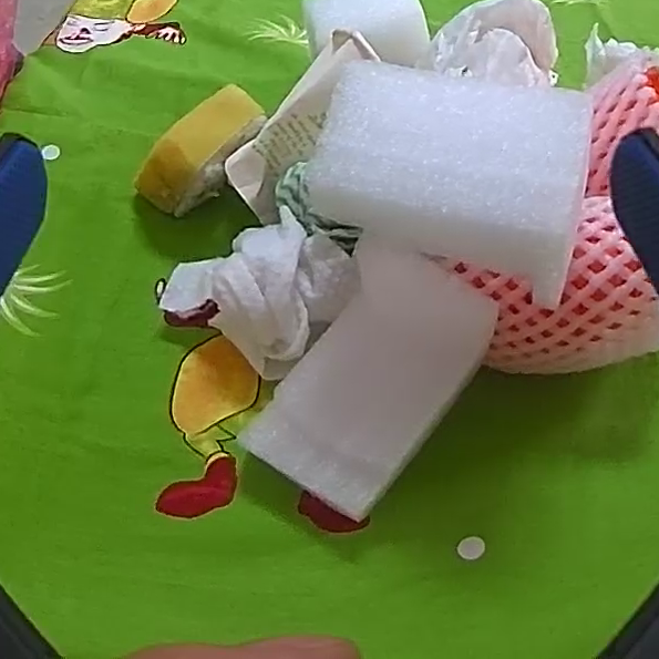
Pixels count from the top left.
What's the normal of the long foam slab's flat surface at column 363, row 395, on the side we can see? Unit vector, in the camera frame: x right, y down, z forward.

x=-0.10, y=-0.15, z=-0.98

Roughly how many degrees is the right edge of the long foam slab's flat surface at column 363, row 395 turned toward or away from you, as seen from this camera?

3 degrees toward me

